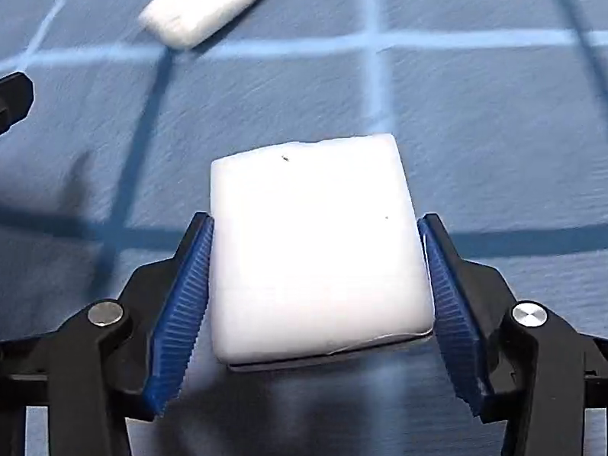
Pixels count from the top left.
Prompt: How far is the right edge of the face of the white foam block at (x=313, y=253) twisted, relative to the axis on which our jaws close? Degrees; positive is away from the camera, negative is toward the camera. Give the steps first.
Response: Normal (right, down, forward): x=-0.10, y=-0.39, z=-0.92
Line between the fingertips: x=1.00, y=0.00, z=-0.01
Result: -5

